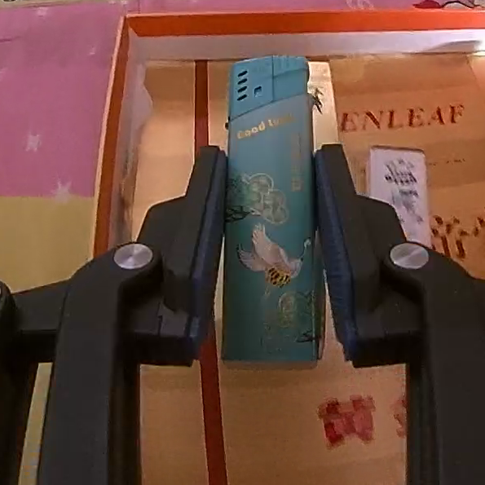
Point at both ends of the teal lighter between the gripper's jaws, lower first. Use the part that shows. (x=273, y=363) and (x=269, y=56)
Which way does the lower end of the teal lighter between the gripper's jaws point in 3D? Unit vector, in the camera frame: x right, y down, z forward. [-0.01, 0.98, -0.18]
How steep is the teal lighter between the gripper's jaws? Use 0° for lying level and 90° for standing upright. 12 degrees
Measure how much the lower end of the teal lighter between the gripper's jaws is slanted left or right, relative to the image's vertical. 1 degree right
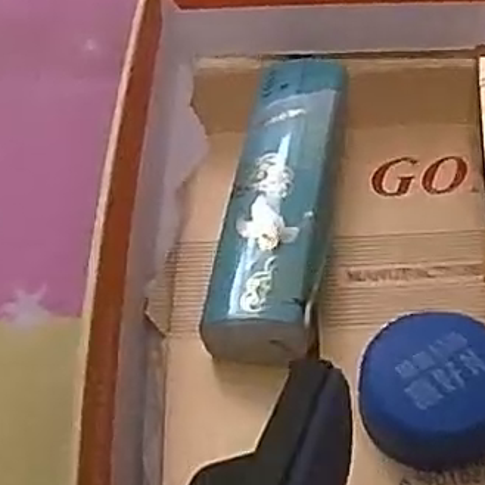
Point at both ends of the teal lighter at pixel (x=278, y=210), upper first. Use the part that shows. (x=307, y=54) and (x=255, y=367)
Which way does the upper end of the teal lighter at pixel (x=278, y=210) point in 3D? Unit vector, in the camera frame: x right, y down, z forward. [0.15, -0.78, 0.61]
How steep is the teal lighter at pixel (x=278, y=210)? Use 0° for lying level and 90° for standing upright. 2 degrees
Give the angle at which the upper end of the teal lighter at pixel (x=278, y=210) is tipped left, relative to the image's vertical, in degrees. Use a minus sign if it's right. -9
